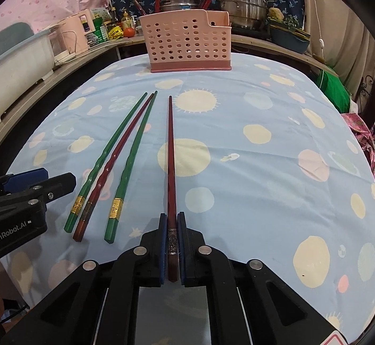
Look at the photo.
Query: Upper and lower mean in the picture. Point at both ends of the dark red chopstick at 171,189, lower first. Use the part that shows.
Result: 173,282 and 170,96
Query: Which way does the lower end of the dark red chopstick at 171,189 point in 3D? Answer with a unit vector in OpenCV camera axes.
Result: [0.07, 0.78, -0.63]
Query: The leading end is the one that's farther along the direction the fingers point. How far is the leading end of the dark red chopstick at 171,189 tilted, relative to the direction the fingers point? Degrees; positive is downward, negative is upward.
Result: -38
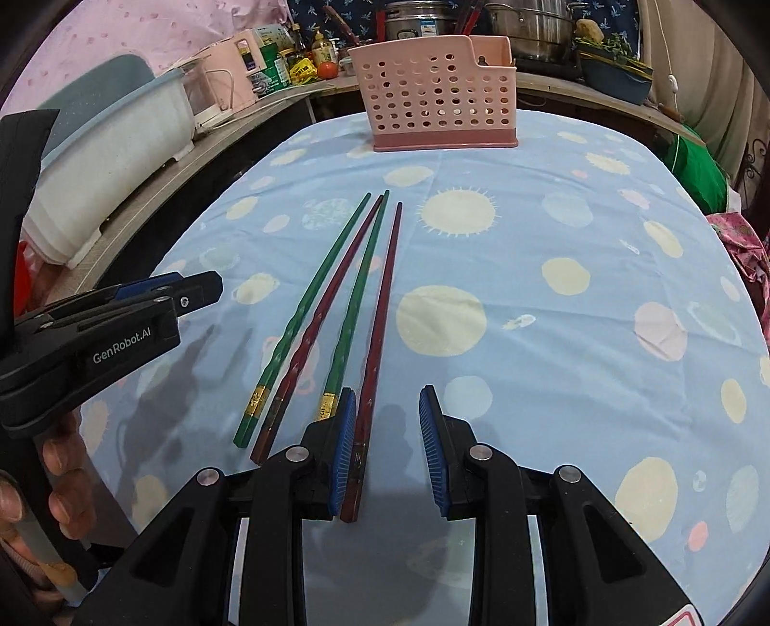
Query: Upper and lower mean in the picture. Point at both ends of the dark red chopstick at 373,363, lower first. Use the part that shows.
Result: 348,522 and 400,202
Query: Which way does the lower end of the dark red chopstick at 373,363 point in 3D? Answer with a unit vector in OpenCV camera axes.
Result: [-0.12, 0.80, -0.59]
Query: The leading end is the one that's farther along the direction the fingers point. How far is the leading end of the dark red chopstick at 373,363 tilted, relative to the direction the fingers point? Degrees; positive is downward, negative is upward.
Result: -41
